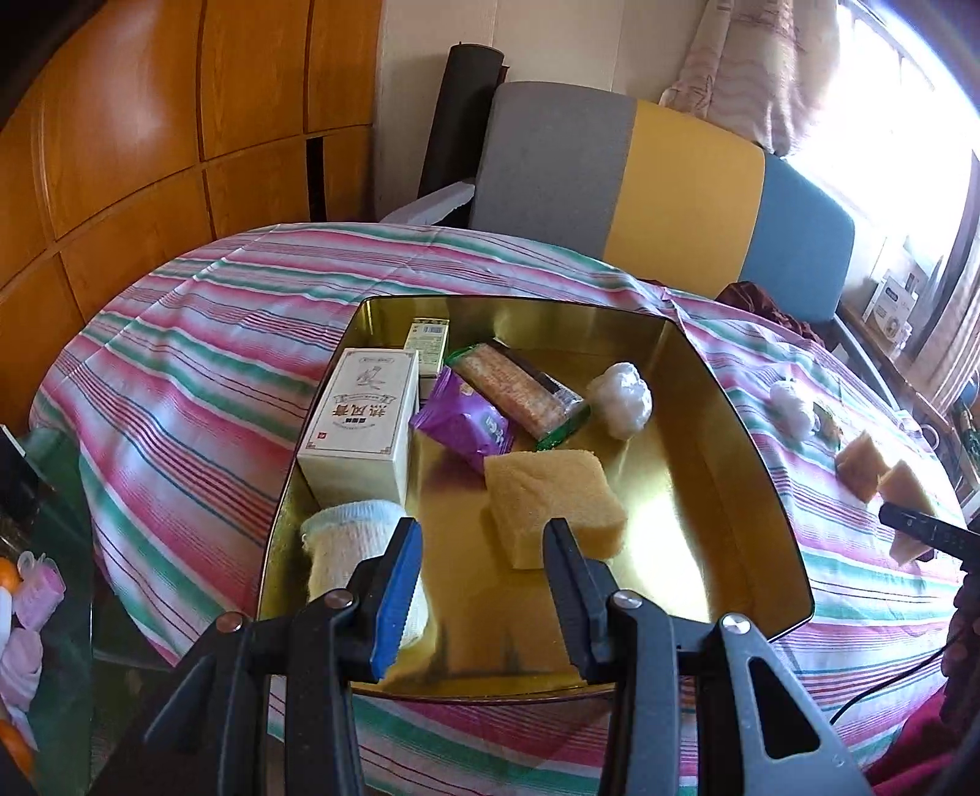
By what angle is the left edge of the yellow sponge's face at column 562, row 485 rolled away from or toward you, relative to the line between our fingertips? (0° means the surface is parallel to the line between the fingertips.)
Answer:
0°
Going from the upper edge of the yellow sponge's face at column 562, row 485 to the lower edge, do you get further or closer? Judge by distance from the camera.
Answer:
closer
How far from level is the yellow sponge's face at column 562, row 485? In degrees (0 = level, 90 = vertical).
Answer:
4°
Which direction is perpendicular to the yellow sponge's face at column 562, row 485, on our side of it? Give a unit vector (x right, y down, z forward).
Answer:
[0.04, -0.73, -0.68]
